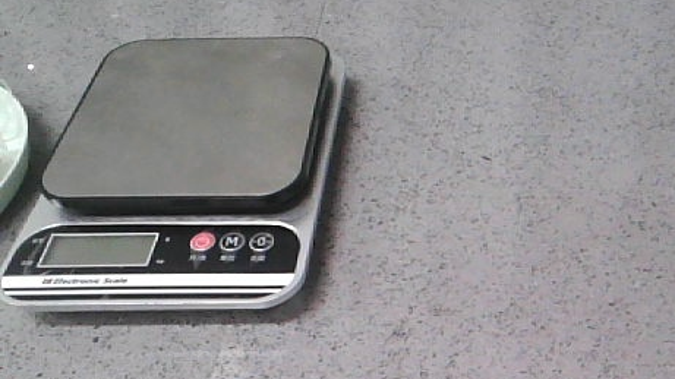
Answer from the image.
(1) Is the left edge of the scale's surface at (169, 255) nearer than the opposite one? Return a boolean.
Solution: false
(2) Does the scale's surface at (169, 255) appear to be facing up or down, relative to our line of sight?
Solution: up
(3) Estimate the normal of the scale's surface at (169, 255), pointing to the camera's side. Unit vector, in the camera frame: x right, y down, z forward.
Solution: x=-0.17, y=-0.65, z=-0.74
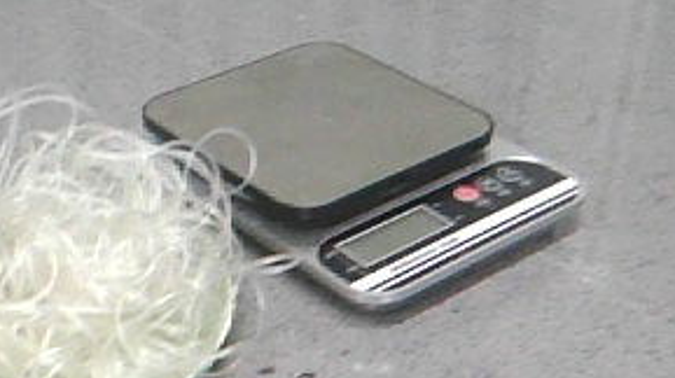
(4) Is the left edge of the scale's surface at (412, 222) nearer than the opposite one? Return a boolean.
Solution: true
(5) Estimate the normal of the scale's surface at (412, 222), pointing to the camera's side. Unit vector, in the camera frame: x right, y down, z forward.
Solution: x=0.09, y=-0.82, z=-0.56
